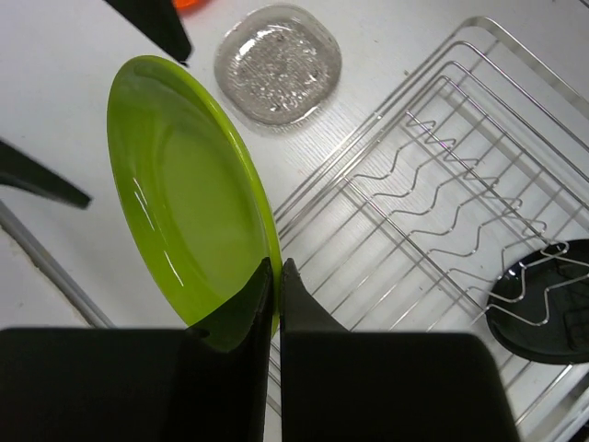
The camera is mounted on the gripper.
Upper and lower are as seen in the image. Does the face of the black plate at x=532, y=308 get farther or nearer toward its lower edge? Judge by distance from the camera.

Nearer

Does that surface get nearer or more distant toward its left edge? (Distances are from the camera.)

More distant

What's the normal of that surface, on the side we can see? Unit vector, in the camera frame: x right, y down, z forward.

x=-0.55, y=-0.76, z=-0.33

